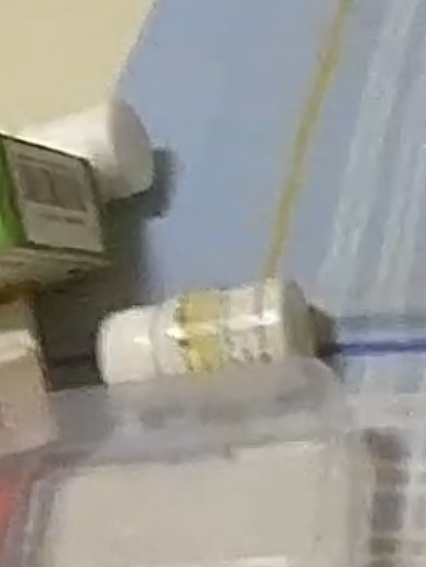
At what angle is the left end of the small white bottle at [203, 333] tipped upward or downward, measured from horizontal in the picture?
10° down
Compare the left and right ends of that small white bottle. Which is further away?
left
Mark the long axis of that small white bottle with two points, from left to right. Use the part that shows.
[94, 353] and [313, 314]
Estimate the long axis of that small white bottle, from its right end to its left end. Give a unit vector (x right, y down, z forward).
[-0.93, 0.18, 0.31]
